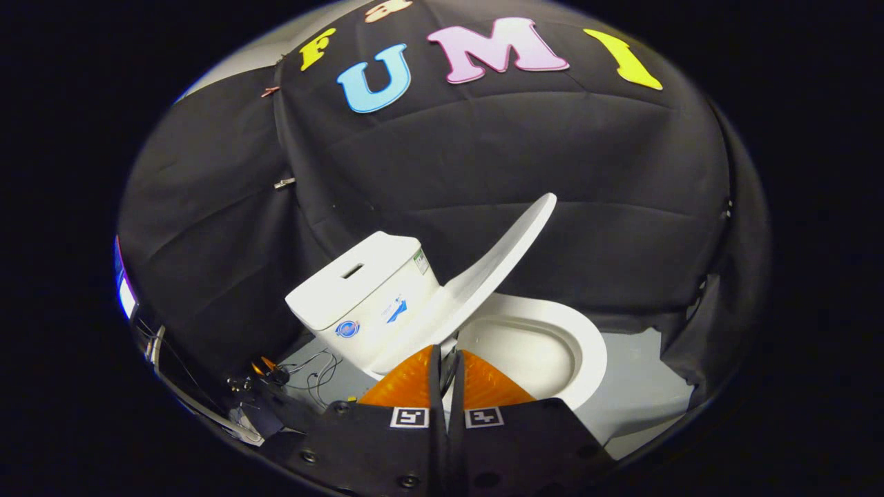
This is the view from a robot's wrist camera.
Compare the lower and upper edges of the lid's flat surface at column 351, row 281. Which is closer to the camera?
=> Lower
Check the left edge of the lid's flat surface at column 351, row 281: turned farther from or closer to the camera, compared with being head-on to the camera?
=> Farther
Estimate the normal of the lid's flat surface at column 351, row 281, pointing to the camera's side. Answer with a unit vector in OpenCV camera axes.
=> [-0.16, -0.83, -0.53]
